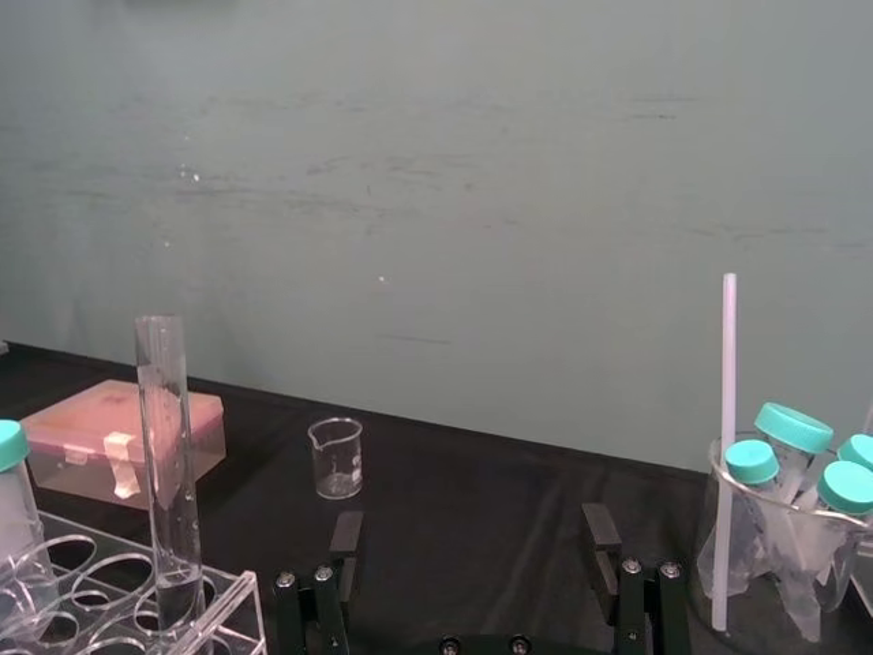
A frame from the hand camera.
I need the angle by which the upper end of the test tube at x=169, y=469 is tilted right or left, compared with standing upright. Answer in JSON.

{"direction": "right", "degrees": 7}

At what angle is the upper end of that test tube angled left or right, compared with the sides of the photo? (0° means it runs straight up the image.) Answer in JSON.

{"direction": "left", "degrees": 4}

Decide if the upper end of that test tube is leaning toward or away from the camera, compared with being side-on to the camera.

Toward.

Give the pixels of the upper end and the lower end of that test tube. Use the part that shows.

x=159, y=315 and x=181, y=637

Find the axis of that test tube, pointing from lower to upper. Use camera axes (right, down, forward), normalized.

(0.00, -1.00, -0.09)

